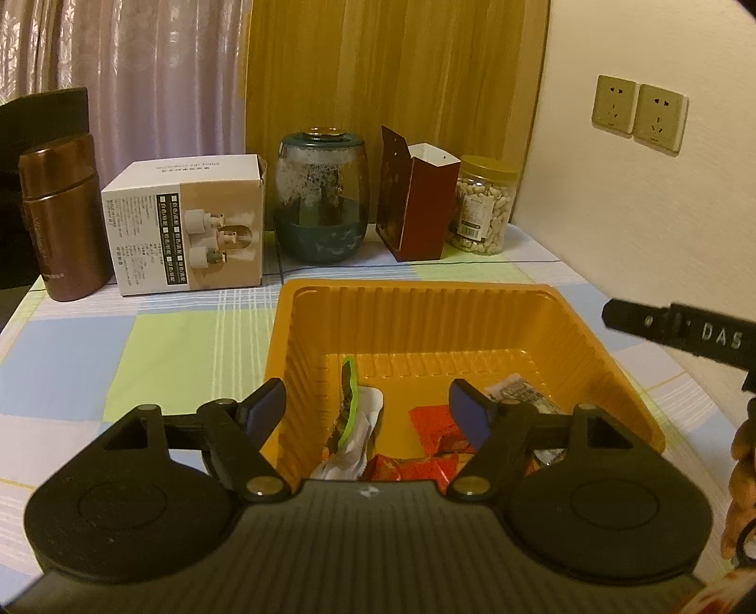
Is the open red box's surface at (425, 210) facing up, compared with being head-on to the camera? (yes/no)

no

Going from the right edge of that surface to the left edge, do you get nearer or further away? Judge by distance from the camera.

nearer

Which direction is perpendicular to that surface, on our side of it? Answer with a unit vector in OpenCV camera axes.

(0.26, 0.59, -0.76)

